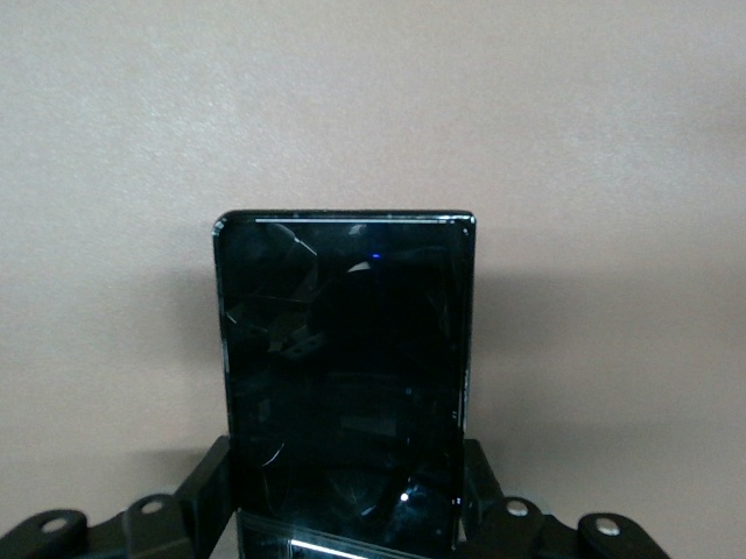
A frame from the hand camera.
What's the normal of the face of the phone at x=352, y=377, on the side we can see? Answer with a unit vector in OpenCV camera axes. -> (-0.09, 0.19, -0.98)
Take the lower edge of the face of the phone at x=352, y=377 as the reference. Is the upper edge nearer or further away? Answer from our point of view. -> Nearer.
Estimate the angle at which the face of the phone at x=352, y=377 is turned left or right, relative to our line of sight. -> 8 degrees left.
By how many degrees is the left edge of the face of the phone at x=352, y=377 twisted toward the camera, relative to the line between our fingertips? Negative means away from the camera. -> -5
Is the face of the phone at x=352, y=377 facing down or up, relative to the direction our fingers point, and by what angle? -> 7 degrees down.
